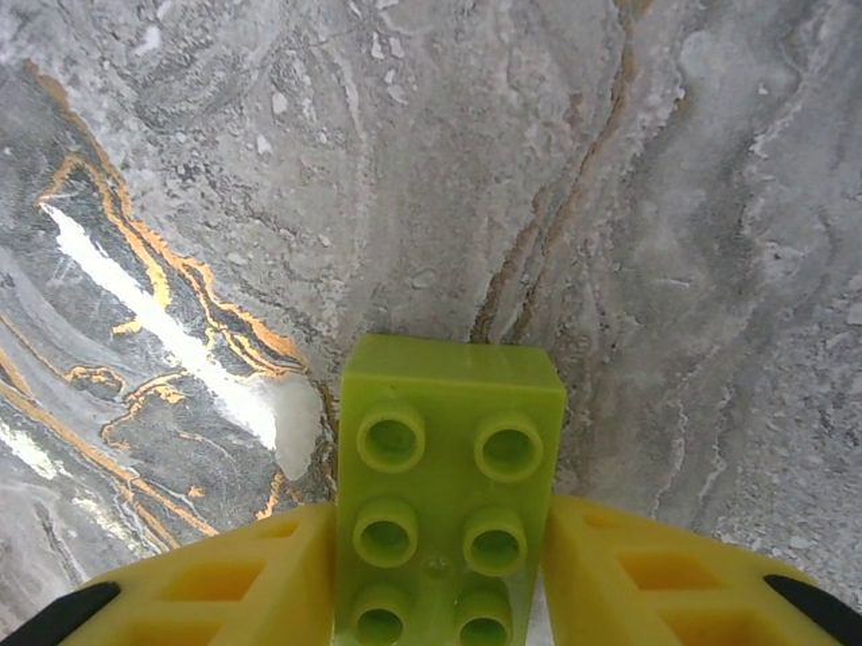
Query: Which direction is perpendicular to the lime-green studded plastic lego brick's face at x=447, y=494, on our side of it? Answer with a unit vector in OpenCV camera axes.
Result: x=-0.01, y=0.27, z=-0.96
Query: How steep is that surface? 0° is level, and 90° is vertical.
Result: 1 degree
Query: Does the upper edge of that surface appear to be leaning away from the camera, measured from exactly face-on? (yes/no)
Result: no
